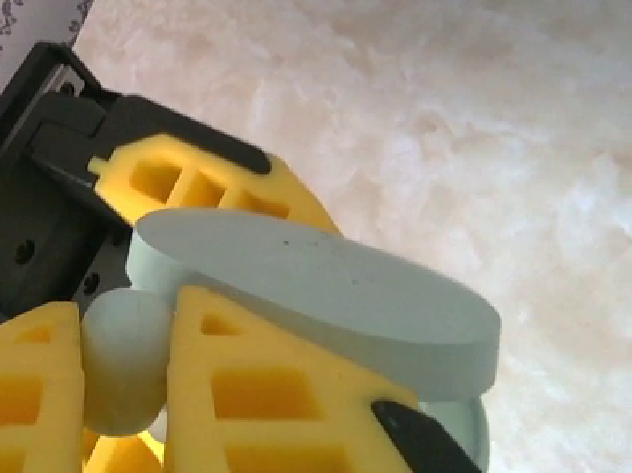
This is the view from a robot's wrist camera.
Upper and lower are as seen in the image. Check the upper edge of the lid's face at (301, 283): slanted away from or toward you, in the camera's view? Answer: Away
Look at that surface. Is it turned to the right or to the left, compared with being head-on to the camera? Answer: Right
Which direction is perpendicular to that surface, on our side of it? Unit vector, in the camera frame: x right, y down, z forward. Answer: x=0.23, y=-0.93, z=-0.29
